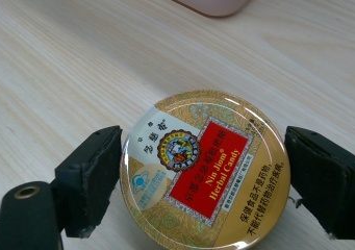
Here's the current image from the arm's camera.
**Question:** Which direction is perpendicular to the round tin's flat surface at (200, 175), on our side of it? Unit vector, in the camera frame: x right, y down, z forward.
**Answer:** (-0.08, -0.39, -0.92)

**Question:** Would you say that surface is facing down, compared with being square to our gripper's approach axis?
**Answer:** No

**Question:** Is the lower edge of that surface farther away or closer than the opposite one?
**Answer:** Closer

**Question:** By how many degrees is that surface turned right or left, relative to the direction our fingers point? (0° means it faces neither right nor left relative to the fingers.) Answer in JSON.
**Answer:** {"direction": "left", "degrees": 6}

